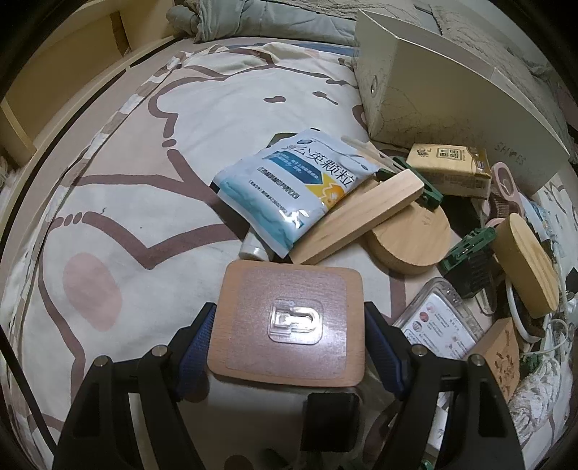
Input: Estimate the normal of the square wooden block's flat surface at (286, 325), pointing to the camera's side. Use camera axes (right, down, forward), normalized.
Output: [-0.02, -0.54, -0.84]
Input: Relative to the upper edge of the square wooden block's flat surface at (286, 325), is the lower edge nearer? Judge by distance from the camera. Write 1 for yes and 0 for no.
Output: 1
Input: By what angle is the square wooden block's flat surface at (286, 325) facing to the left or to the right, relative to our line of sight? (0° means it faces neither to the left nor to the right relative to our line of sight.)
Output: 2° left
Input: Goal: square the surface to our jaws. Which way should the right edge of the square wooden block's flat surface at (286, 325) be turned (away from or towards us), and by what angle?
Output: turn it 3° away from us
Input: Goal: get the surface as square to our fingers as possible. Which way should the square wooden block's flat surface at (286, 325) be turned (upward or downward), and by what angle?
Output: turn it 45° down
